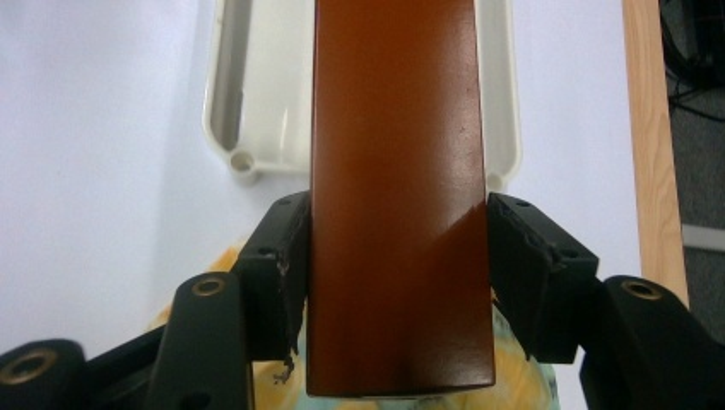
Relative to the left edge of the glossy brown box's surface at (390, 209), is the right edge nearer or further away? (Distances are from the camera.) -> Further away
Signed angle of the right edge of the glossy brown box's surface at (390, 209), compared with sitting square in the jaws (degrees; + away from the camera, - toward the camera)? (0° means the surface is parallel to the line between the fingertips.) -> 4
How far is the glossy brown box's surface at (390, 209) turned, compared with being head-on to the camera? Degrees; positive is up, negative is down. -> 8
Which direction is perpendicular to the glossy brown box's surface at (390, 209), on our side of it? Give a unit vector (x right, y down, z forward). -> x=0.08, y=-0.15, z=-0.99
